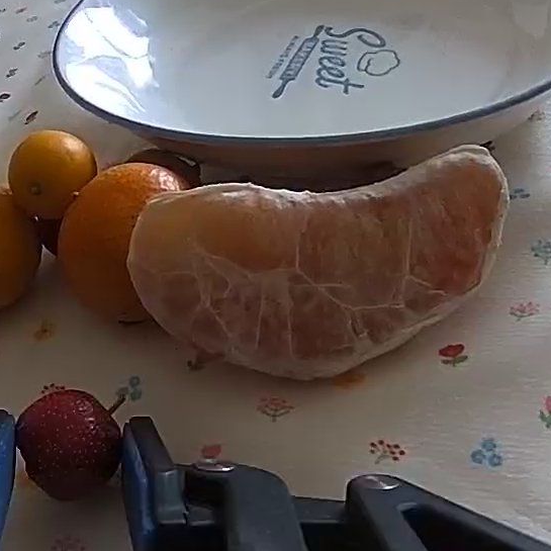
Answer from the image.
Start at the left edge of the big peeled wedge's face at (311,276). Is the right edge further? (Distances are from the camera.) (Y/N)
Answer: Y
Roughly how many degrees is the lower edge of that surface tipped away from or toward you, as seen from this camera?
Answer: 4 deg away
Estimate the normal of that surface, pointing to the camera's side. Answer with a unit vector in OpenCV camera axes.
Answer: (0.14, 0.06, -0.99)
